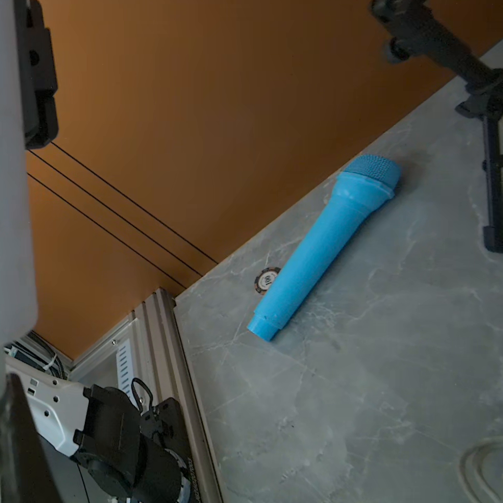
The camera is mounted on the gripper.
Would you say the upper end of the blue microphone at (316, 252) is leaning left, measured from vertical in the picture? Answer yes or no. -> No.
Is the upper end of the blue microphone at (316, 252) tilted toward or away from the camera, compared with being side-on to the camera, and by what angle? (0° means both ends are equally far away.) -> Away from the camera by 8°.
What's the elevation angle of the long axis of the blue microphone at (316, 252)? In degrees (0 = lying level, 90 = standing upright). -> 3°.
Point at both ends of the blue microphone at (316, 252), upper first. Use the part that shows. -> (385, 158) and (255, 334)
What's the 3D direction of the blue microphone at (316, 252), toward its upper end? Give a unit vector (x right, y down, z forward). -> [0.54, -0.84, 0.07]
